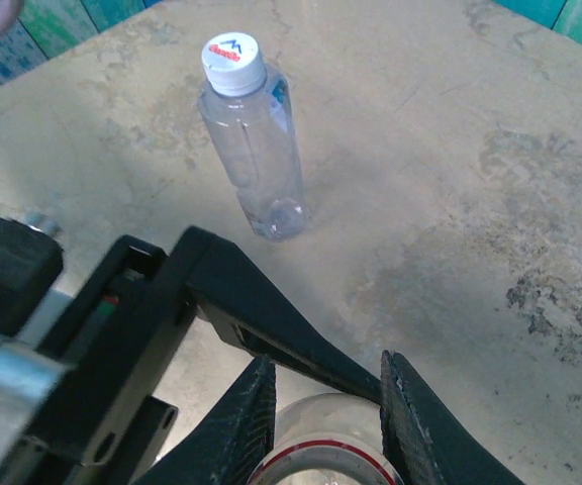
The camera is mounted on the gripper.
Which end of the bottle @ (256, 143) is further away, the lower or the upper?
Lower.
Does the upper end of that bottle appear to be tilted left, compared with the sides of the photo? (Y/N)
Y
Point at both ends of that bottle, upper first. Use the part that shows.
(228, 33) and (280, 240)
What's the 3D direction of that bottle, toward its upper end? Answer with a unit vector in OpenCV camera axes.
(-0.11, -0.53, -0.84)
